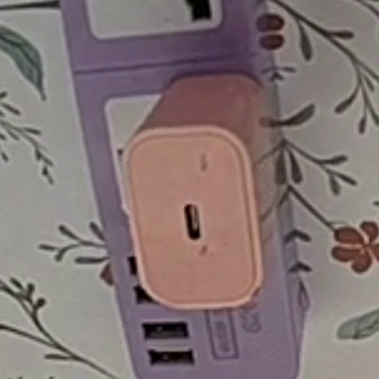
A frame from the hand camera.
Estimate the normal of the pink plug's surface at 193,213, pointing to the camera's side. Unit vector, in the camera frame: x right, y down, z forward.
(-0.17, 0.37, -0.91)

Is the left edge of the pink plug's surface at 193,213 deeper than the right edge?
yep

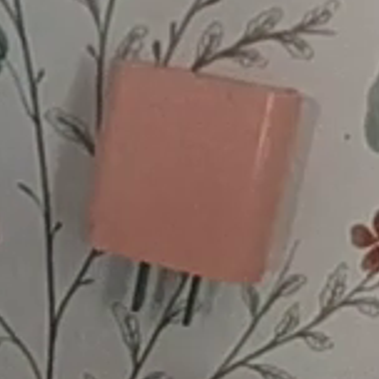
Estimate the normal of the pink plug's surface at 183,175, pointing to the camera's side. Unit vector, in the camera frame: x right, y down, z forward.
(-0.20, 0.15, -0.97)

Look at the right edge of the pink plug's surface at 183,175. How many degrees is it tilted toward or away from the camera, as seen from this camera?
toward by 12 degrees

